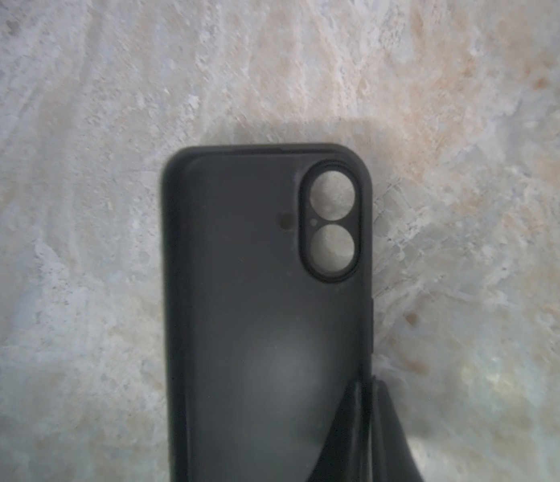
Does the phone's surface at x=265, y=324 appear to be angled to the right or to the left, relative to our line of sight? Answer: left
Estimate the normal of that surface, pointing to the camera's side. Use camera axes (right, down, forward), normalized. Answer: [-0.38, 0.01, -0.93]
